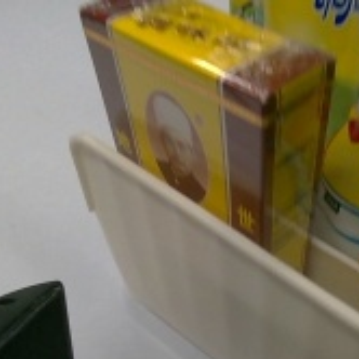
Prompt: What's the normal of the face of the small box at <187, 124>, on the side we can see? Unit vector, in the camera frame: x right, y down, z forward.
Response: [-0.71, 0.49, -0.50]

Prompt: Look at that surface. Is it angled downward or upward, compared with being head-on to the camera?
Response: Downward

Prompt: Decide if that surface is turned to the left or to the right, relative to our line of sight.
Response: To the left

